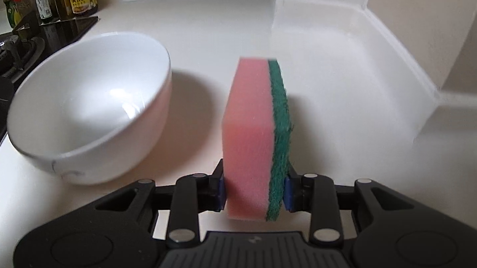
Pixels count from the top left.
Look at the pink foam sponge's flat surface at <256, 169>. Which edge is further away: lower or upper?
lower
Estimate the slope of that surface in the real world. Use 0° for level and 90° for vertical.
60 deg
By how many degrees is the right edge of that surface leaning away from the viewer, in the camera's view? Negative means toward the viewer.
-3
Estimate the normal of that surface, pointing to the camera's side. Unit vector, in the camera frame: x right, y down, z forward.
[-0.12, 0.34, -0.93]
